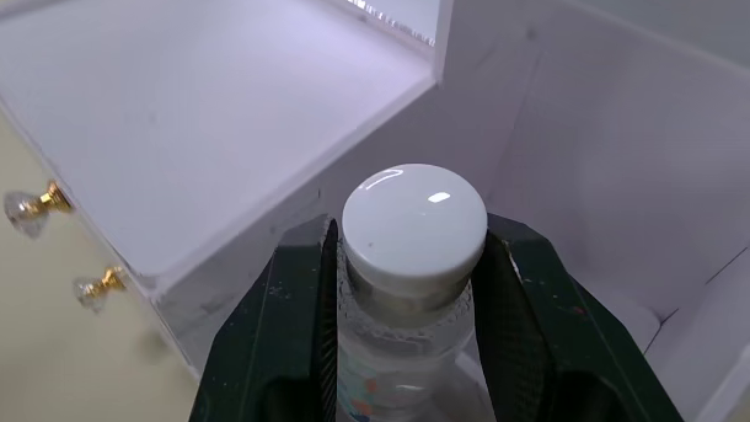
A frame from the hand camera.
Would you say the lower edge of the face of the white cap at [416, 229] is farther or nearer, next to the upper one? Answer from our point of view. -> Nearer.
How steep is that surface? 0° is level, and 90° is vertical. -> 4 degrees.
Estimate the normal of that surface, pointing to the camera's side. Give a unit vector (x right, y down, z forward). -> x=0.01, y=-0.64, z=-0.77
